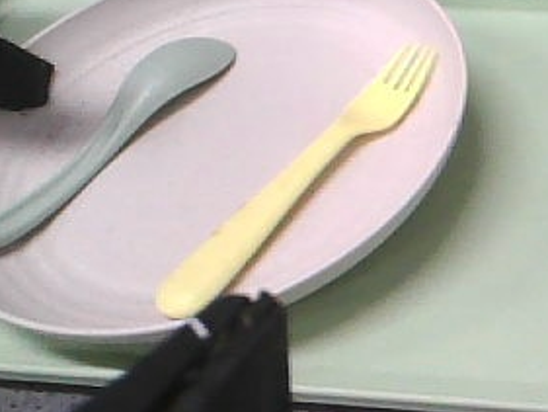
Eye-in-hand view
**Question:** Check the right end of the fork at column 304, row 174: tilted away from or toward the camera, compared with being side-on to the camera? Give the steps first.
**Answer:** Ends: right column 433, row 48; left column 163, row 311
Axis, left to right (right, down, forward): x=0.62, y=-0.63, z=0.47
Result: away

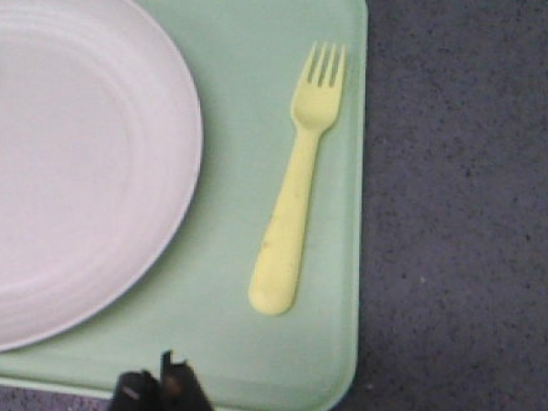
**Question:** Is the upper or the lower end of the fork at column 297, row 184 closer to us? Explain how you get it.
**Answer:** Ends: lower column 266, row 314; upper column 331, row 43
Axis, upper to lower (right, down, forward): x=-0.20, y=0.86, z=-0.47
Result: lower

